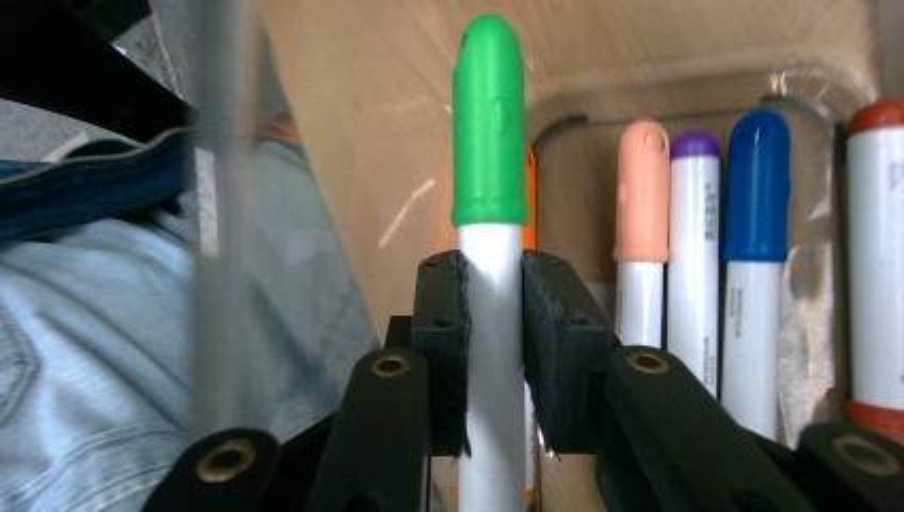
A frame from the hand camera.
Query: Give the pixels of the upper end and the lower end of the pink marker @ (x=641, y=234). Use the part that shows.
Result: (x=646, y=120) and (x=637, y=345)
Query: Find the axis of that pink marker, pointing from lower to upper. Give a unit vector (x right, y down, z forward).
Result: [0.04, -1.00, 0.00]
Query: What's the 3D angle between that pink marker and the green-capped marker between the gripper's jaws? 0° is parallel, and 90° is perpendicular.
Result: 4°
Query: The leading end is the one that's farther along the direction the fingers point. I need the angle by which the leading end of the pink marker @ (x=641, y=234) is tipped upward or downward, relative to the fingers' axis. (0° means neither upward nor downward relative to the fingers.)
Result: up by 72°
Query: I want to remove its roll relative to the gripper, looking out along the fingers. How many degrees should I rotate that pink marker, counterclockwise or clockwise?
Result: turn it CCW by 2°
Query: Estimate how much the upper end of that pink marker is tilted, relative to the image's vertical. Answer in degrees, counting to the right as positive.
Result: 2
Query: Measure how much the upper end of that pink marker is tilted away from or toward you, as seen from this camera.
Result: away by 4°
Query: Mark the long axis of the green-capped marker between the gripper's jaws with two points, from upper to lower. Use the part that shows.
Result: (x=489, y=16) and (x=492, y=225)
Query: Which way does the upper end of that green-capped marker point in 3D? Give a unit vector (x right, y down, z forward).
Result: [-0.01, -1.00, 0.06]
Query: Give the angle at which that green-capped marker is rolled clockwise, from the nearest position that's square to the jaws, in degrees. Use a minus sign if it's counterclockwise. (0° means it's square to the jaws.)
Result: -1
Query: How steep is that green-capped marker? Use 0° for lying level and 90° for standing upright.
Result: 1°
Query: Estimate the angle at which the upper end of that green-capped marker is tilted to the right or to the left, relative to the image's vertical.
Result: left by 1°
